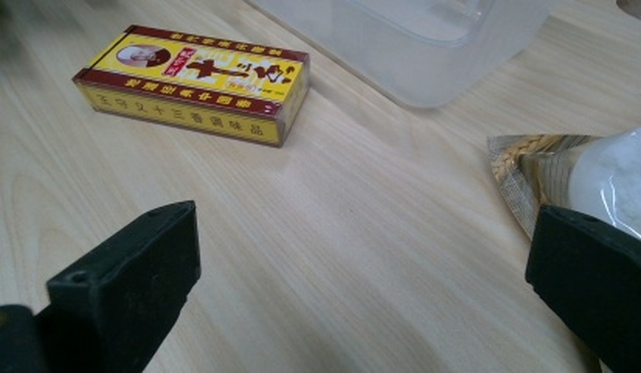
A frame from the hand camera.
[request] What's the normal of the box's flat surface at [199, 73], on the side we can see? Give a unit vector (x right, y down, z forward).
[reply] [0.00, -0.57, -0.82]
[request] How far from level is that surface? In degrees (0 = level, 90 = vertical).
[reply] 1°.
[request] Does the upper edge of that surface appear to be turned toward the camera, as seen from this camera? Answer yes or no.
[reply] No.
